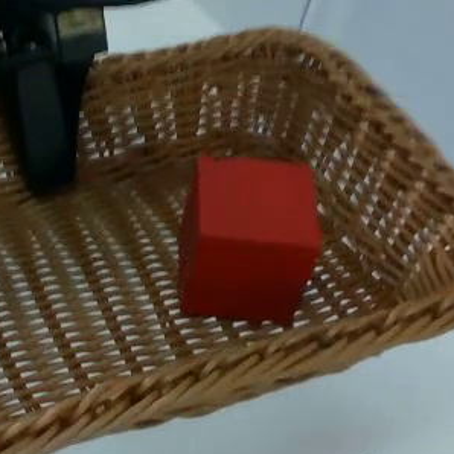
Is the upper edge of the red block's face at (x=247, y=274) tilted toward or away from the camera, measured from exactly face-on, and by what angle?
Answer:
53 deg toward the camera
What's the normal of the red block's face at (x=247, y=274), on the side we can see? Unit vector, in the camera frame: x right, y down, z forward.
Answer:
(0.04, 0.77, -0.64)
